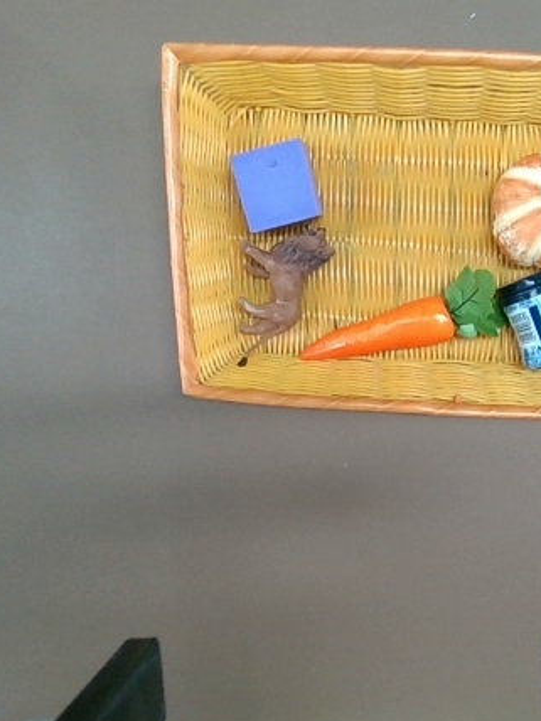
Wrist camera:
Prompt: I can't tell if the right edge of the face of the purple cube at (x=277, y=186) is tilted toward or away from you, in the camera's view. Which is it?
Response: toward

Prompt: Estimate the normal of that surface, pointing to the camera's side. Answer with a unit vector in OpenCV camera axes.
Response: x=-0.18, y=0.11, z=-0.98

